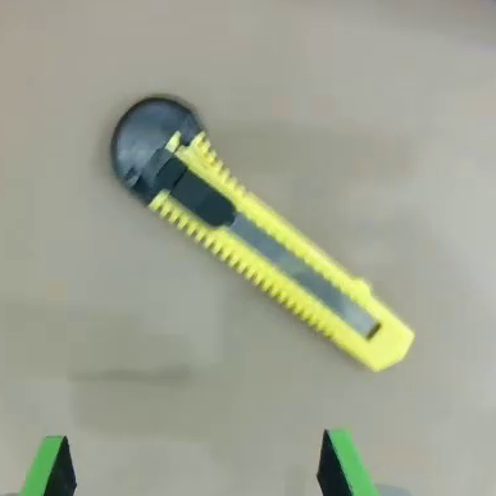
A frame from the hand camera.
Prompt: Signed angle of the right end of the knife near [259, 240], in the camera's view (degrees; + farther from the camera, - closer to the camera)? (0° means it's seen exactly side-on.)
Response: 15

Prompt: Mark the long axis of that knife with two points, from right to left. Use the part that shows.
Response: [396, 365] and [115, 124]

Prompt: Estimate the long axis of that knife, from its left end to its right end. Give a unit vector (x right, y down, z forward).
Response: (0.75, 0.63, 0.22)

